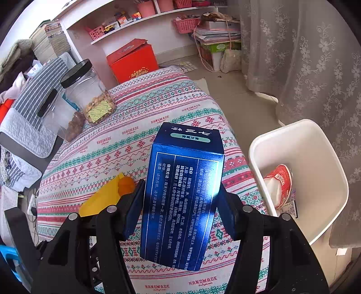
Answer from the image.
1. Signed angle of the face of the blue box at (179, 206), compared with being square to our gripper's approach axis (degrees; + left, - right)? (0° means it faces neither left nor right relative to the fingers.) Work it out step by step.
Normal (right, down, forward): x=-0.05, y=-0.14, z=-0.99
Fingers: x=0.00, y=-0.25, z=0.97
Result: 3
